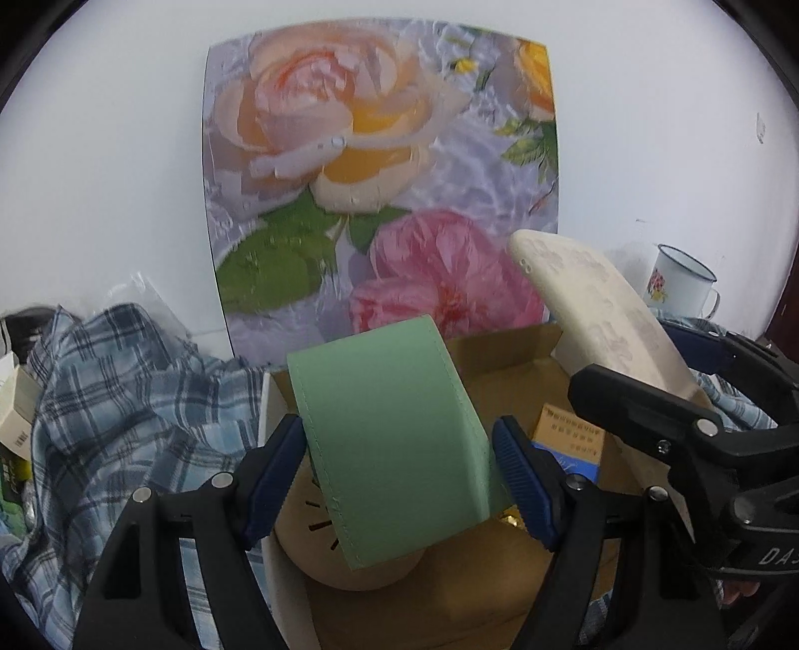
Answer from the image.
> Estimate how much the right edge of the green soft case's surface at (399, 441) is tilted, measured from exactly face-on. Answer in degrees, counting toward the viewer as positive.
-4
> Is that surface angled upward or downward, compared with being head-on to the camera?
Up
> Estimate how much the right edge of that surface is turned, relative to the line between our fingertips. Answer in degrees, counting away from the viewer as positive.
3
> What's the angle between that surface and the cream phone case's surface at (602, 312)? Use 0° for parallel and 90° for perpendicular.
9 degrees
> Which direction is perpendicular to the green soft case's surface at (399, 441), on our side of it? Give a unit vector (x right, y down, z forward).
x=0.07, y=-0.55, z=-0.83
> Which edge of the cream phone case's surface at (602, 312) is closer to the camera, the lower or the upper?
Lower
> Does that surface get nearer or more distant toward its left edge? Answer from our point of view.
Nearer
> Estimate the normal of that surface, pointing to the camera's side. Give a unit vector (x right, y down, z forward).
x=0.21, y=-0.60, z=-0.77
